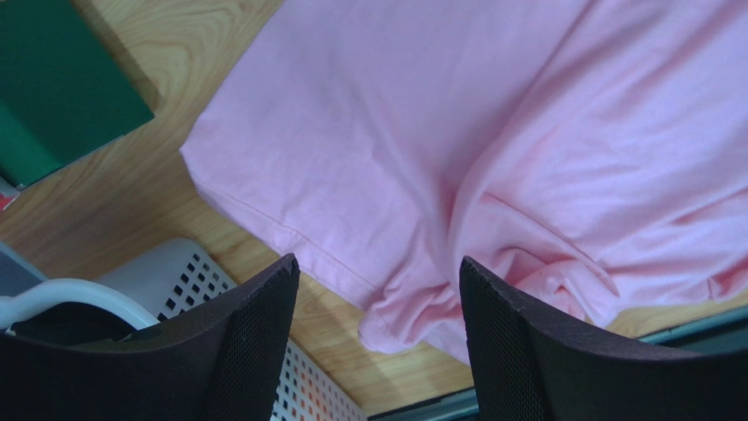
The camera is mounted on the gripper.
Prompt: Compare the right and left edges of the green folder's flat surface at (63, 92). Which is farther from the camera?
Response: right

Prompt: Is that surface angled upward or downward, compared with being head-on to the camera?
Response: up

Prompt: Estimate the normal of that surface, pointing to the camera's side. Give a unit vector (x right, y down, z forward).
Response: [0.87, -0.24, -0.42]

